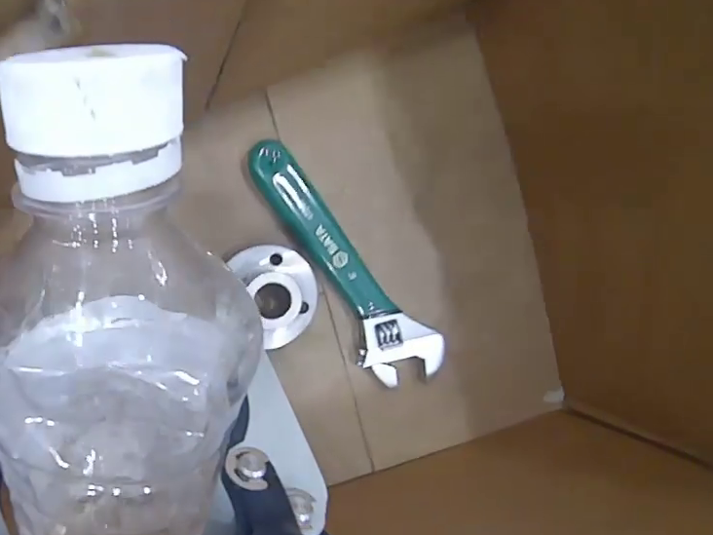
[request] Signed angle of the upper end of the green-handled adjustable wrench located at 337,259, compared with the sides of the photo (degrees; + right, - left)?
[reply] -35
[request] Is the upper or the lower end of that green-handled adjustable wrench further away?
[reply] lower
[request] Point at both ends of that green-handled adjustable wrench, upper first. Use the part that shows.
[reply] 255,145 and 422,380
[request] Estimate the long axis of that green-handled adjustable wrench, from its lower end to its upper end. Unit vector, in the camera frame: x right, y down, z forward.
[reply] [-0.54, -0.81, -0.24]
